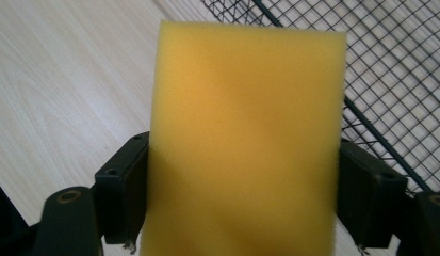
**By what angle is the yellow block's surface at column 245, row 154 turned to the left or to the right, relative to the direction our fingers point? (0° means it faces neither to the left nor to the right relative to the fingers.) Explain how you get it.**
Normal (right, down, forward): x=0.02, y=0.00, z=-1.00
Fingers: x=-0.03, y=-0.31, z=0.95
Result: 1° left

